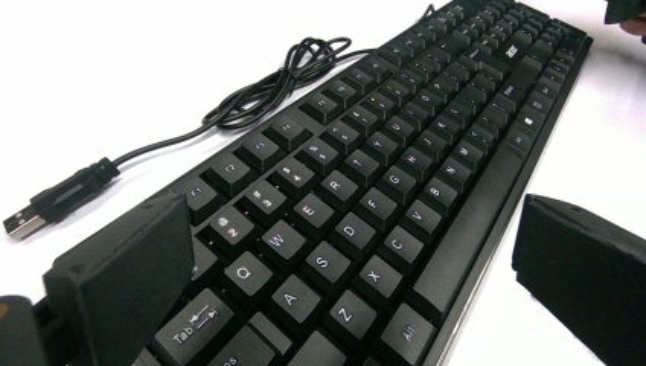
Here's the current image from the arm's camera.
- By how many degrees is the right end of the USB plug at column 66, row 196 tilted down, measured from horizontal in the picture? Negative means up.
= -34
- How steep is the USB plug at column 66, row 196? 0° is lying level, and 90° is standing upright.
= 5 deg
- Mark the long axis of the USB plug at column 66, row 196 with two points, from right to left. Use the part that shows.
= column 114, row 164 and column 9, row 234
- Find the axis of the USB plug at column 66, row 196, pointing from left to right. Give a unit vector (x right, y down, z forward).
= [0.60, -0.63, 0.48]
